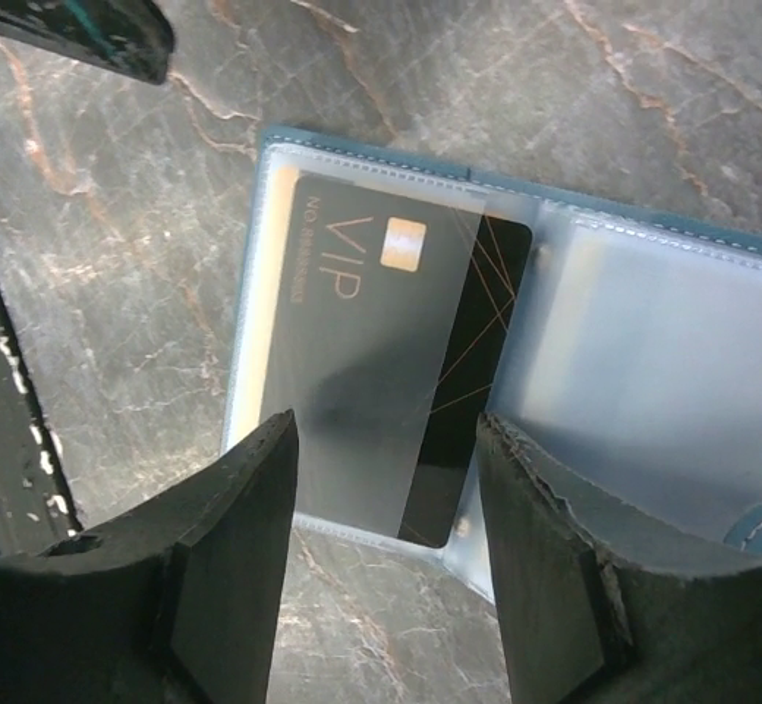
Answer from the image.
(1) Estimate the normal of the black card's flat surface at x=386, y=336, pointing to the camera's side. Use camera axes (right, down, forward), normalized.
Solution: (-0.28, 0.26, -0.93)
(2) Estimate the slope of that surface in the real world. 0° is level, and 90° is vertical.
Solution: 11°.
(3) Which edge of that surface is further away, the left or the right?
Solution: The left edge.
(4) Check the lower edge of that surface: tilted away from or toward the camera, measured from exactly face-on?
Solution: Away from the camera.
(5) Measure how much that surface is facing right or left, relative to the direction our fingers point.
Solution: Left by 18°.
